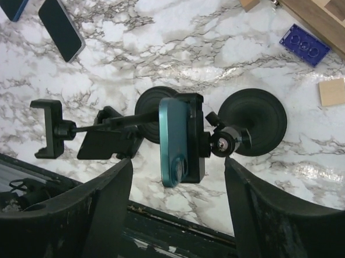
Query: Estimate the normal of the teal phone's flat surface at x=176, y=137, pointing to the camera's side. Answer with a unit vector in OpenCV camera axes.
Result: (0.92, -0.04, -0.38)
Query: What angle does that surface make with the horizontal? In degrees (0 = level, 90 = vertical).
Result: 85°.
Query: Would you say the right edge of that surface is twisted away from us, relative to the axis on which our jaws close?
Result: Yes.
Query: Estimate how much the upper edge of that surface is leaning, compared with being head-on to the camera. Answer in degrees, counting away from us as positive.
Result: 4
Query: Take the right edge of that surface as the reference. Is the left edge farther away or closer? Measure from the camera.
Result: Closer.
